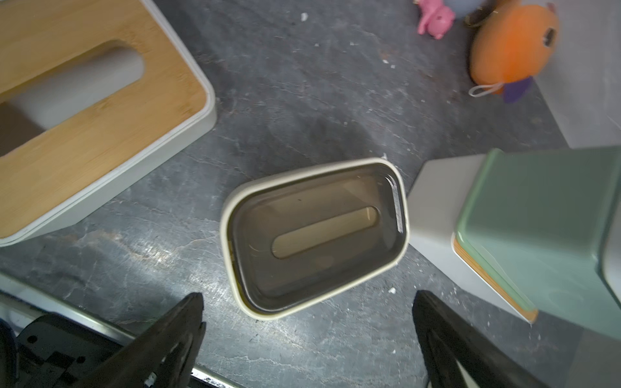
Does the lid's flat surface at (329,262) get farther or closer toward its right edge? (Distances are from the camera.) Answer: Farther.
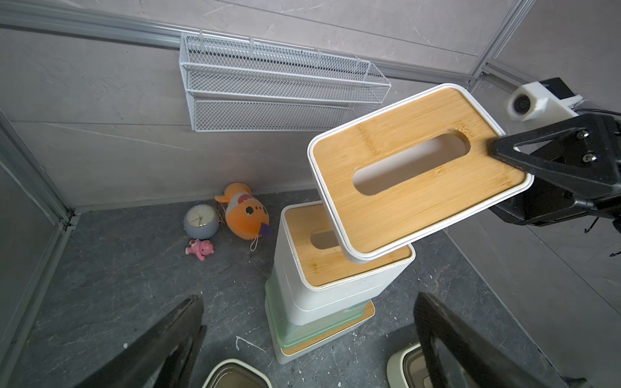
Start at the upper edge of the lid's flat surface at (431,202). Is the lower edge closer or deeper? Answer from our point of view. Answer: Closer.
